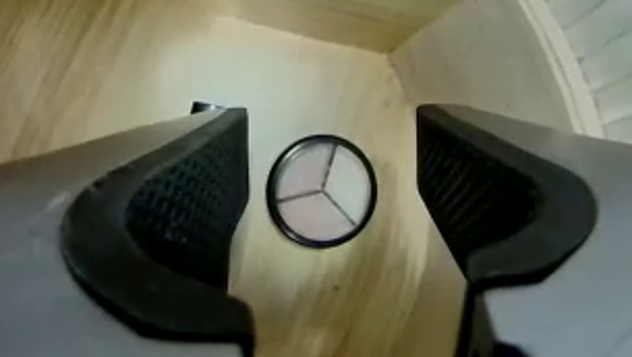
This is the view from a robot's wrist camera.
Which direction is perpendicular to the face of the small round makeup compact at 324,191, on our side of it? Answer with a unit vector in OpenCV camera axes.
[0.17, 0.14, -0.97]
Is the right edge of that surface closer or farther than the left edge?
farther
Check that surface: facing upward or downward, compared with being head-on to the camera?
down
